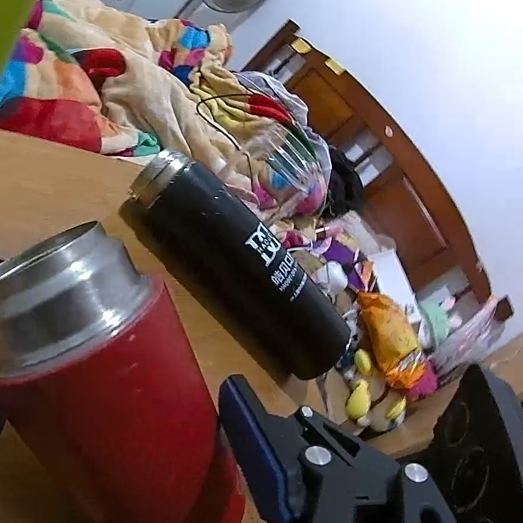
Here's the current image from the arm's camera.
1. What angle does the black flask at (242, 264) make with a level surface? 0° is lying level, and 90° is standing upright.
0°.
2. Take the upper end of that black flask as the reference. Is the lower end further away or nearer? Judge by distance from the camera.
Further away.
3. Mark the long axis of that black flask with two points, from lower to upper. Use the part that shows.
(333, 366) and (142, 169)
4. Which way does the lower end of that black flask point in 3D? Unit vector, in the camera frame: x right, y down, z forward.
[0.68, 0.70, 0.24]
